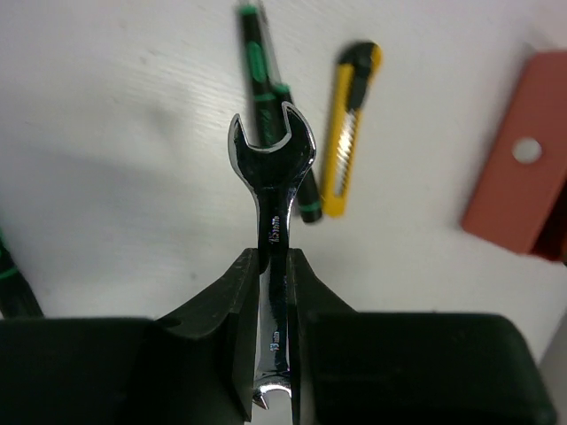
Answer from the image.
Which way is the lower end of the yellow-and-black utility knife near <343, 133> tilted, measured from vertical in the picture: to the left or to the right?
Left.
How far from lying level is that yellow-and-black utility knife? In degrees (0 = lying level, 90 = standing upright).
3°.
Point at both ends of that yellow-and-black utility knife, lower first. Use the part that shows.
<329, 216> and <359, 40>
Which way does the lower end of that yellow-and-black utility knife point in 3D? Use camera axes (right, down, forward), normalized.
x=-0.11, y=0.94, z=0.33
